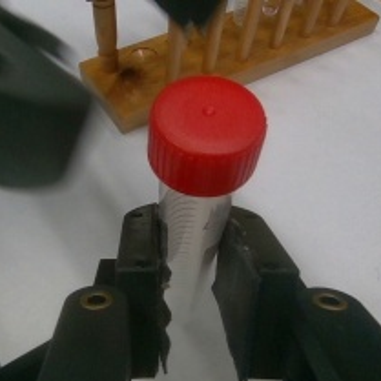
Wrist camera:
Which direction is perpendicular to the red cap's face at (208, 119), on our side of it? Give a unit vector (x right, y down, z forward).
x=0.07, y=-0.51, z=-0.85

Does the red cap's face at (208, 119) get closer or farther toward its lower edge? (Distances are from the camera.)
Closer

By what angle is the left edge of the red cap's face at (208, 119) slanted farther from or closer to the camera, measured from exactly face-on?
8 degrees closer

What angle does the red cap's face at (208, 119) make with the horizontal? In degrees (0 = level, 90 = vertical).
6 degrees

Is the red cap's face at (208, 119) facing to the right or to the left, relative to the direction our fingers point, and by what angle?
2 degrees left

